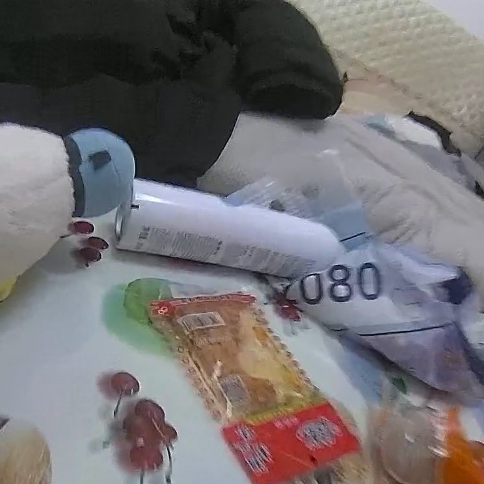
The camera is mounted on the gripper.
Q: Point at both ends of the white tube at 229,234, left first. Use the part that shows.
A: 117,214 and 340,260
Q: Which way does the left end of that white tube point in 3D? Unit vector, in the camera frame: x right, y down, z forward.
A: [-0.90, -0.19, -0.40]
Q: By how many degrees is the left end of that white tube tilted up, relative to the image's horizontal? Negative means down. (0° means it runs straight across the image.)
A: 12
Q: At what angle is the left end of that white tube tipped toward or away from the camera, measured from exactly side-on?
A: toward the camera by 23 degrees
